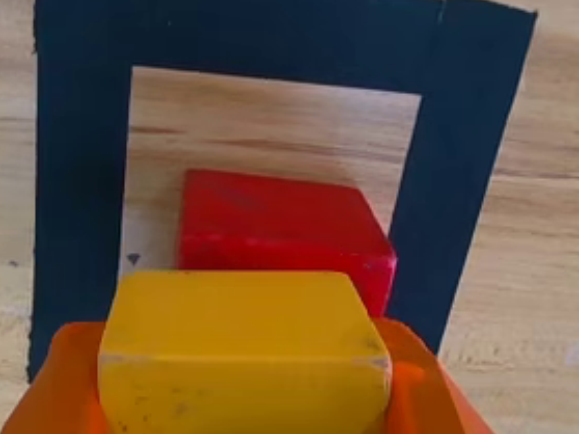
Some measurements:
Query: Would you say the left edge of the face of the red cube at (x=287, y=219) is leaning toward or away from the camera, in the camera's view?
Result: Toward the camera.
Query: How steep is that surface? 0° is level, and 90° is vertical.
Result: 90°.
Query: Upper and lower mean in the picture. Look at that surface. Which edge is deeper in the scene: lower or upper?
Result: The upper edge.
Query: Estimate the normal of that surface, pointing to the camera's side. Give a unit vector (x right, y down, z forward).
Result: (0.14, -0.93, -0.35)
